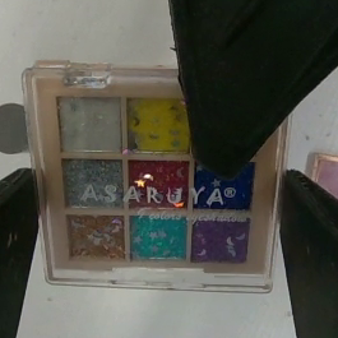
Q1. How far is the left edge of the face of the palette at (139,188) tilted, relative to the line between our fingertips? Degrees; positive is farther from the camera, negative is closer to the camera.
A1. 1

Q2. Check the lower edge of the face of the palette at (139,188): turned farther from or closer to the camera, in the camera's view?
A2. Farther.

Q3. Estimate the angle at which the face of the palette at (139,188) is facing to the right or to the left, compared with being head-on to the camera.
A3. Left by 6 deg.

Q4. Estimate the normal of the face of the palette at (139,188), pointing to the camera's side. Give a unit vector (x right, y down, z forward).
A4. x=-0.04, y=0.46, z=-0.89

